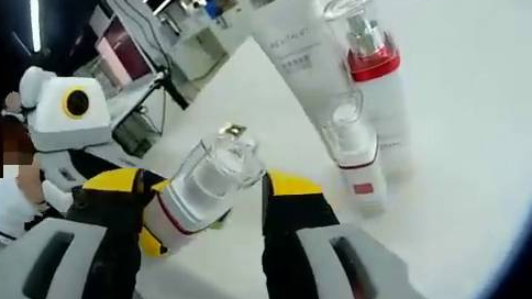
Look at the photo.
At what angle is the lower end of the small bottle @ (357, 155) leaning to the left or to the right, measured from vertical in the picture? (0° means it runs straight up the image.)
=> Right by 16°.
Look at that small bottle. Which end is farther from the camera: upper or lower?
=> Lower.
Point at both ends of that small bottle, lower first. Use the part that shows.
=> (371, 216) and (337, 96)
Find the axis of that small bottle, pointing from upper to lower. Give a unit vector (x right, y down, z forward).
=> x=0.44, y=0.73, z=0.52
